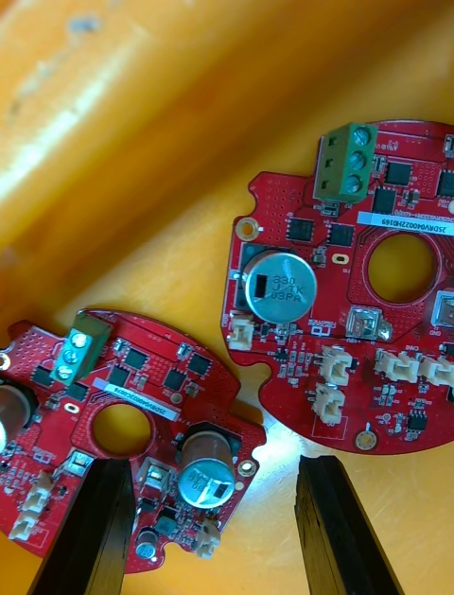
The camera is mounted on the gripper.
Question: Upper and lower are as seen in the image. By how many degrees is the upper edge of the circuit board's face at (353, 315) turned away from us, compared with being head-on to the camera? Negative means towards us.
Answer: -14

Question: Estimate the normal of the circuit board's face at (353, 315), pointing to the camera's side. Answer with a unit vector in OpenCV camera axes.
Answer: (-0.02, 0.20, -0.98)

